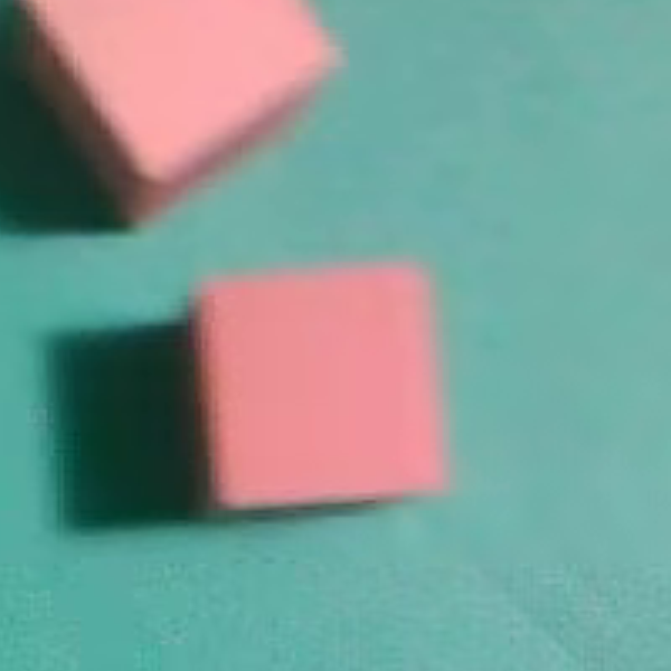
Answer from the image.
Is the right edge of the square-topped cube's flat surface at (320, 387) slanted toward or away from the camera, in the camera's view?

away from the camera

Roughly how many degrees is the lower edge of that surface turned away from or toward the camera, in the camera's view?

toward the camera by 7 deg

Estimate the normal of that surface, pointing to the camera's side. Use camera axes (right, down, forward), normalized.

x=0.20, y=-0.16, z=-0.97

